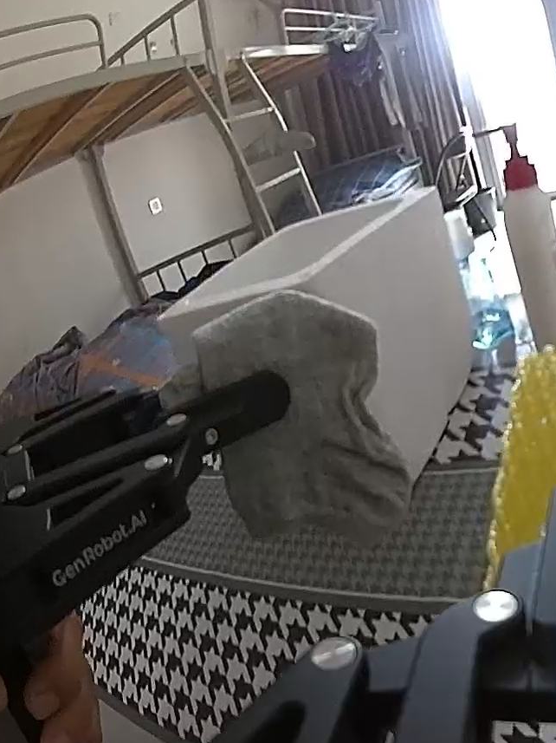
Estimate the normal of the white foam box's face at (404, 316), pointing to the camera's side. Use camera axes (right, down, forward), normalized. (0.69, -0.04, -0.73)
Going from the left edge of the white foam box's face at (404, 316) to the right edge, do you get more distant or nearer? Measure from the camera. More distant.
